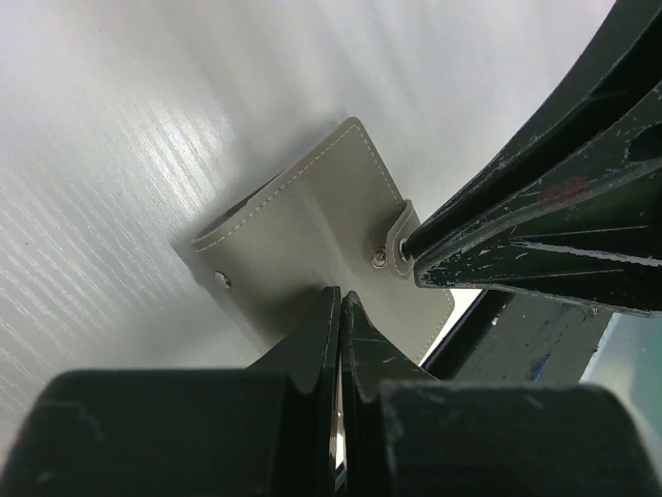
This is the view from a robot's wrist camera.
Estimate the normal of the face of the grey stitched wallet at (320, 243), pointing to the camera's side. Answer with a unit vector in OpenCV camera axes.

x=0.59, y=0.06, z=-0.80

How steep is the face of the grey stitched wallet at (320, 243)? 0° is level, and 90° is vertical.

2°

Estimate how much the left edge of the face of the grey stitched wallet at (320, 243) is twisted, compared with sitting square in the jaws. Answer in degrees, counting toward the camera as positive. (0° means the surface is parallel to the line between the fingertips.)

38

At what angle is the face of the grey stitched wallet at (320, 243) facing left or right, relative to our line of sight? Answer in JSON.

{"direction": "right", "degrees": 35}

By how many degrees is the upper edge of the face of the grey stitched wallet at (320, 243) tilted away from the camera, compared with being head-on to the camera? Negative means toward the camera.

-4

